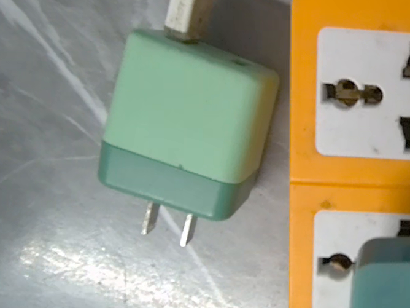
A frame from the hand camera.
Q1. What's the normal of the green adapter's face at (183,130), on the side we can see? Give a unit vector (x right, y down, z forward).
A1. [-0.32, 0.22, -0.92]

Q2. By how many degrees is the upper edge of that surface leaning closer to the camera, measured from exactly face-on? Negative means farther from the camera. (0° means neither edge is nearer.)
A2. 11

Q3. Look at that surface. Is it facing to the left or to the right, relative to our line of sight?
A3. left

